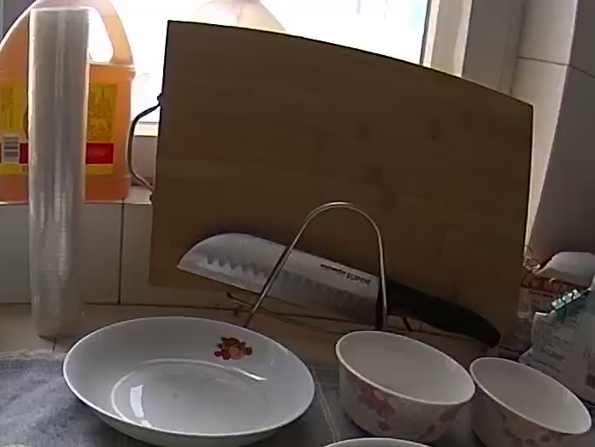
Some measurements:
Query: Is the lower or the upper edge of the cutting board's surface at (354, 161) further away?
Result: upper
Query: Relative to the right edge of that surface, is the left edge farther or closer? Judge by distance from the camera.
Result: closer
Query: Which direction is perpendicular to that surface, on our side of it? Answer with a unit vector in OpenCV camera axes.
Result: (0.25, -0.07, -0.97)
